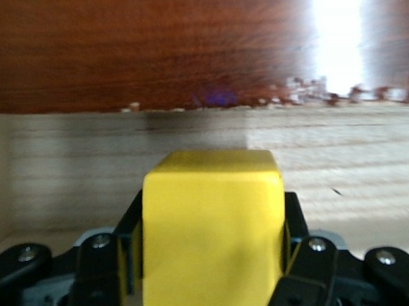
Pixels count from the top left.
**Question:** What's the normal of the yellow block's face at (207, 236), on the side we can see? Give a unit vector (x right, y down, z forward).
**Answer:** (-0.11, 0.13, -0.99)

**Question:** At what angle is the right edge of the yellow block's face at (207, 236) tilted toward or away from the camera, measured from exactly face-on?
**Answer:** 6 deg toward the camera.

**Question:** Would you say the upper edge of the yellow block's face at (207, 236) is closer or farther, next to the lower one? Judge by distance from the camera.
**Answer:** Closer.

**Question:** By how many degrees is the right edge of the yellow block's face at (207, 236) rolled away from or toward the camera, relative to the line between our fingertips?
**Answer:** 1 deg toward the camera.

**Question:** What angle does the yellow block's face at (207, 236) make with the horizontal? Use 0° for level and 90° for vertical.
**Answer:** 3 deg.

